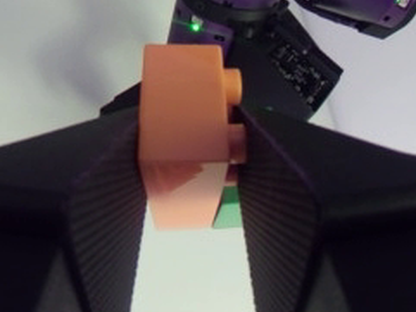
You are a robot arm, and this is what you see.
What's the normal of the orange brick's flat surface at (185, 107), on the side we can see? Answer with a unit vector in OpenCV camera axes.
[0.05, -0.34, -0.94]
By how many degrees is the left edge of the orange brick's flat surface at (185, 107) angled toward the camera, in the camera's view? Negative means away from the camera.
0
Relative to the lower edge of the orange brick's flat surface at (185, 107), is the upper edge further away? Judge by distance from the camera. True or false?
true
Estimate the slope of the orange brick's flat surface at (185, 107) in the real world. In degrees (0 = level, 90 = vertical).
51°
